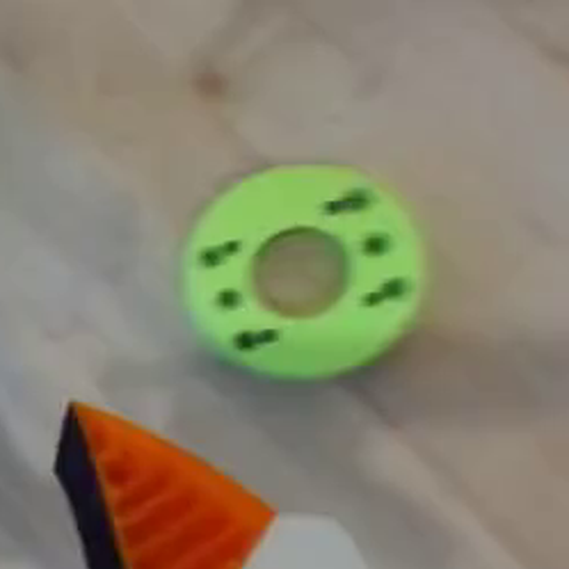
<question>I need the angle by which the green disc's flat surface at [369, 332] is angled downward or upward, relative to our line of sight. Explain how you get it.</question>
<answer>Normal (right, down, forward): x=0.11, y=-0.05, z=-0.99
Result: 0 degrees</answer>
